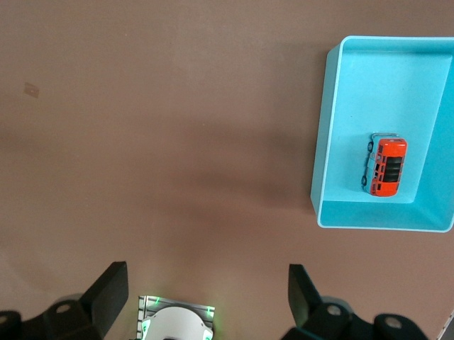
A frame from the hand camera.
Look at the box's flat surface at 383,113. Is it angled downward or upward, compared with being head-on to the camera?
Downward

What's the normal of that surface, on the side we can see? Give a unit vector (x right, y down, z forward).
x=-0.06, y=0.30, z=-0.95

